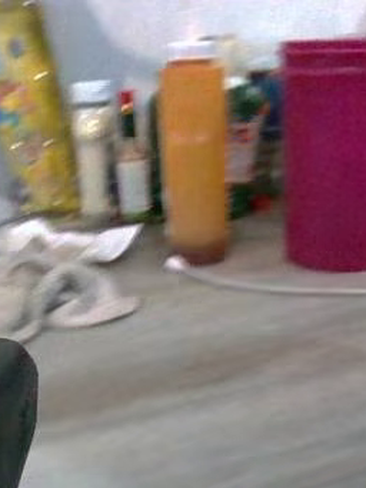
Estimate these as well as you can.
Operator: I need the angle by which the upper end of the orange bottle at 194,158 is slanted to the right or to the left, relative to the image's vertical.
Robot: 2° left.
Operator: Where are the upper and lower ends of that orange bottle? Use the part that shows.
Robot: 190,41 and 198,263
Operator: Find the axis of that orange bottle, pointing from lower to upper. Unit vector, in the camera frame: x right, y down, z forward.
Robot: x=-0.04, y=-0.97, z=-0.26
